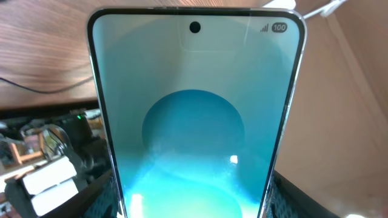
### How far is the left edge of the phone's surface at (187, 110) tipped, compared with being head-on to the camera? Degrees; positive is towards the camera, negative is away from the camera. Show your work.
Normal (right, down, forward): x=-0.01, y=0.35, z=-0.93
Result: -2

